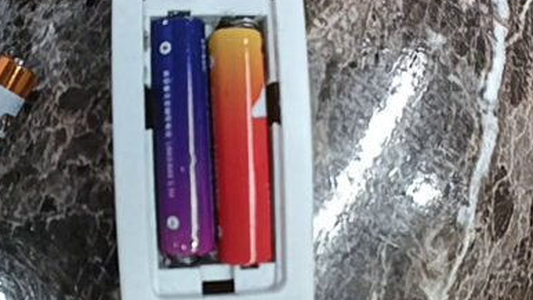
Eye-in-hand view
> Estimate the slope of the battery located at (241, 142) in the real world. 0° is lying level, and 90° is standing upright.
1 deg.
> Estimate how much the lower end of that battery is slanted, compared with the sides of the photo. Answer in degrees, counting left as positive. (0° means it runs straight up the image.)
-4
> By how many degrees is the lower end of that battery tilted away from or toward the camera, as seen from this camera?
Toward by 2 deg.
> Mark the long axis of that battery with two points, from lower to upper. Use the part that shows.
(248, 264) and (233, 20)
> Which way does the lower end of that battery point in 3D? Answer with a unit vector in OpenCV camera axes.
[0.06, 1.00, -0.02]
